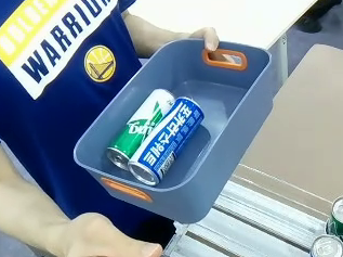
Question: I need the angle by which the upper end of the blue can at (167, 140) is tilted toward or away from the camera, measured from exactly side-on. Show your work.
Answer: Ends: upper (196, 102); lower (138, 180)
Axis, lower to upper (right, down, forward): (0.53, -0.71, 0.47)
Result: 26 degrees away from the camera.

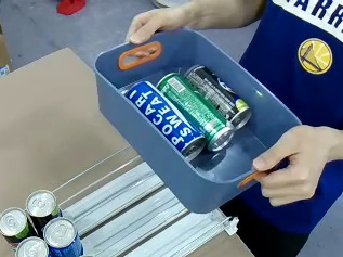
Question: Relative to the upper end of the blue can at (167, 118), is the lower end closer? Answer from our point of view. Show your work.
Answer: Ends: lower (200, 152); upper (133, 84)
Axis, upper to lower (right, down, forward): (0.63, 0.67, -0.39)
Result: Yep.

